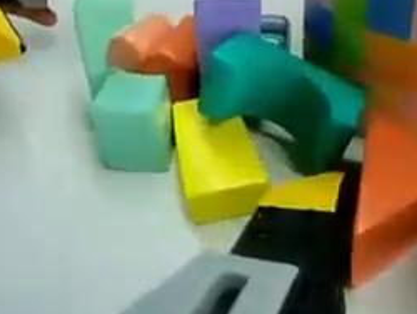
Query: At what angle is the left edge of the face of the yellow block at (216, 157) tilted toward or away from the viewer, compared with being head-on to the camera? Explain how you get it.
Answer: Normal (right, down, forward): x=-0.14, y=-0.75, z=-0.65
Result: Away by 11 deg.
